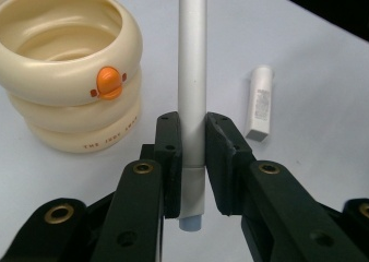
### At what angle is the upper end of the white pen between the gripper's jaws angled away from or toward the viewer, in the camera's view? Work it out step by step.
Ends: upper (194, 0); lower (191, 231)
Axis, lower to upper (right, down, forward): [0.01, -0.99, -0.11]
Result: 4° toward the viewer

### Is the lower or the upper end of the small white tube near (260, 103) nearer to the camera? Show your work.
Ends: lower (256, 141); upper (263, 64)
Axis, upper to lower (right, down, forward): [-0.24, 0.83, -0.51]
Result: the lower end

